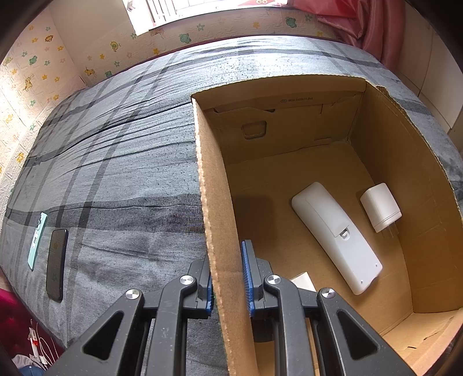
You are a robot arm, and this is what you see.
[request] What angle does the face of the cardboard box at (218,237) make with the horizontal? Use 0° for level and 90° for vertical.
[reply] 77 degrees
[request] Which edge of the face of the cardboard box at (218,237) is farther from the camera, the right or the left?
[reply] the right edge
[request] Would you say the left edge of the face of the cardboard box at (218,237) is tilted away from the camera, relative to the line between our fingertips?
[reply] nope
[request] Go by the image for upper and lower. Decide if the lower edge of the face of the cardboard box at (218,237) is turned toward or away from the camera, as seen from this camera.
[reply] toward
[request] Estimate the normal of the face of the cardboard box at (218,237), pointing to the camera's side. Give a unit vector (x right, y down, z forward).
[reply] x=0.92, y=-0.33, z=-0.22
